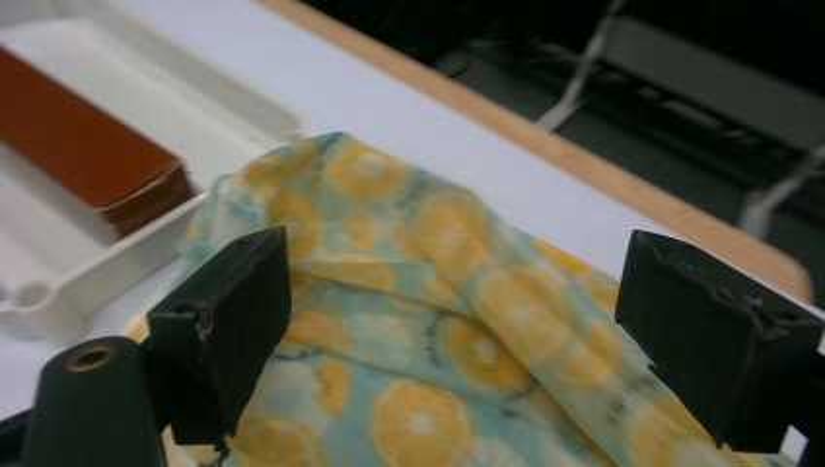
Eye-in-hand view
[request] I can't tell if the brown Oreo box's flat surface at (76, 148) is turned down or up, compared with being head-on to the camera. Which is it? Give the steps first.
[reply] Normal (right, down, forward): [0.12, -0.61, -0.78]
Result: Up.
